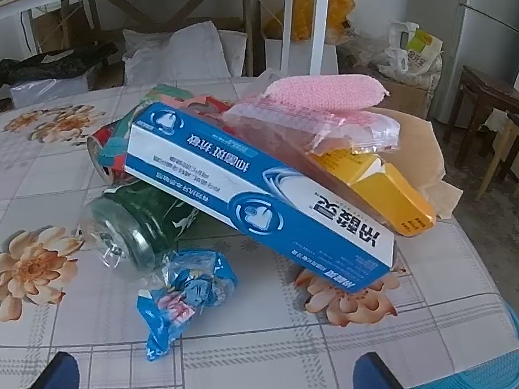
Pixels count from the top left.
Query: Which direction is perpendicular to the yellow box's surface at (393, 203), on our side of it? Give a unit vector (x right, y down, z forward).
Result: x=-0.28, y=0.78, z=-0.57
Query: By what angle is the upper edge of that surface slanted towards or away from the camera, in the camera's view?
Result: towards the camera by 52°
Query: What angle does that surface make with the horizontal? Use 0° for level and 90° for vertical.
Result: 73°
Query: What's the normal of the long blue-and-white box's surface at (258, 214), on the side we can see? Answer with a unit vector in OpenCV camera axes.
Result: x=-0.26, y=0.64, z=-0.73
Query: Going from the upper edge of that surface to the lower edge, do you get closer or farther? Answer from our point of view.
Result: farther
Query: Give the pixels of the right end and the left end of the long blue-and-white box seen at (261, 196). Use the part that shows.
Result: (387, 273) and (129, 129)
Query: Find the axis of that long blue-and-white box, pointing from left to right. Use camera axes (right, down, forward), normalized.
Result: x=0.87, y=0.48, z=0.11
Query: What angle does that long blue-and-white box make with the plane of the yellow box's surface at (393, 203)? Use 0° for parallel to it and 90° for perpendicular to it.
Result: 4°
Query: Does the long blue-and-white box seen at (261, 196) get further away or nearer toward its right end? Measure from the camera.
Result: further away
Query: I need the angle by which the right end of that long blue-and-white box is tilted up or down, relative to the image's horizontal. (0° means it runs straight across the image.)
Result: down by 29°
